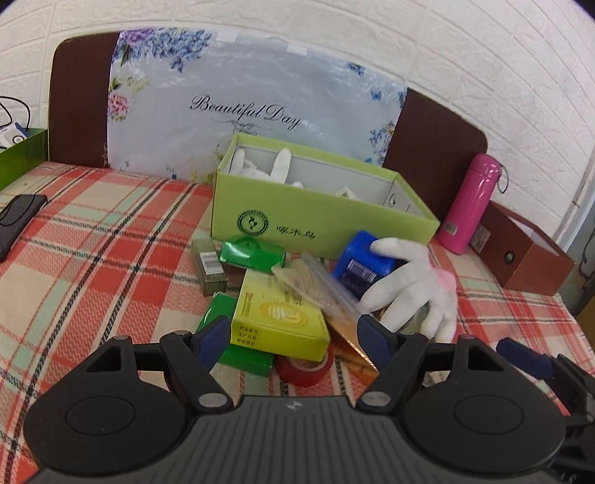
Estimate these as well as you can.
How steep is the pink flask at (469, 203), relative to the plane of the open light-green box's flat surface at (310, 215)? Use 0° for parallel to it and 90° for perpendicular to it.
12 degrees.
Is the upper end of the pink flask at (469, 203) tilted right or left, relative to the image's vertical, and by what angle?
Right by 26 degrees.
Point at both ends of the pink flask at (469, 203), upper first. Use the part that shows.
(490, 156) and (445, 248)
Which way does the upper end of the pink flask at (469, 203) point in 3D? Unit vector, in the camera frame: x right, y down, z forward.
(0.36, -0.85, -0.38)
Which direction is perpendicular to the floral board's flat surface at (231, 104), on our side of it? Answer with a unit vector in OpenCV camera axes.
(0.06, 0.56, -0.82)
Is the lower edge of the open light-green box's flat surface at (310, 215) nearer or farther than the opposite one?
Farther.
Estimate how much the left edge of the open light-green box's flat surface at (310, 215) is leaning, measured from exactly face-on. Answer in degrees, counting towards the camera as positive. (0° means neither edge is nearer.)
6
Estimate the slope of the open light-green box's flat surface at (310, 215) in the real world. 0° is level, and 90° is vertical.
88 degrees.
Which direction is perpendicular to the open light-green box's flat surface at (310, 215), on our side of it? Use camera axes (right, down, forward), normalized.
(0.06, 0.62, -0.78)
